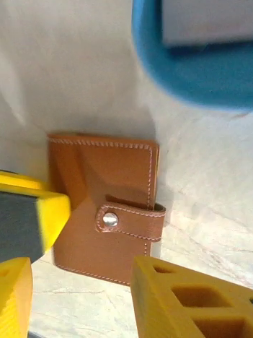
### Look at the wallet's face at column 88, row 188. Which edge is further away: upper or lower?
the lower edge

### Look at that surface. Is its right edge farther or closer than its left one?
closer

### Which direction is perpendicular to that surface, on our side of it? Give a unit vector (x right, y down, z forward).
[-0.29, 0.26, -0.92]

